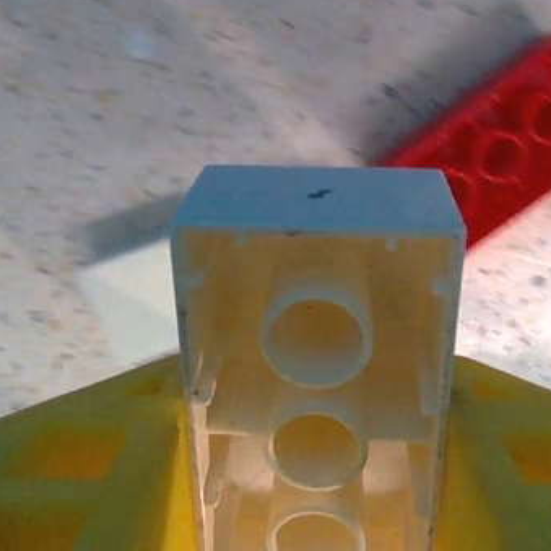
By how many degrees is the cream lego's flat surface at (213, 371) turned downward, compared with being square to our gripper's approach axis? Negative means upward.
-11

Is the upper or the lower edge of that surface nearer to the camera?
Upper

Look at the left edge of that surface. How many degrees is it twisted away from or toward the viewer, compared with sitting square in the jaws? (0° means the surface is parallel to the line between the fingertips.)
4 deg away

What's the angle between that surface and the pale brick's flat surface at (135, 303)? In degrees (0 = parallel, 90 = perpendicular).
7 deg

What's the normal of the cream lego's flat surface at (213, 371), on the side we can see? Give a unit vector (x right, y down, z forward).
x=-0.13, y=0.44, z=-0.89

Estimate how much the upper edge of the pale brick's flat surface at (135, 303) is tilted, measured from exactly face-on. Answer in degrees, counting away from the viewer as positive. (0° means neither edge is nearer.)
-24

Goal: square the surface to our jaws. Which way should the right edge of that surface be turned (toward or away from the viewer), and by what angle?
Turn it 1 deg toward the viewer

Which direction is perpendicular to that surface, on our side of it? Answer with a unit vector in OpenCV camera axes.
x=-0.05, y=0.36, z=-0.93

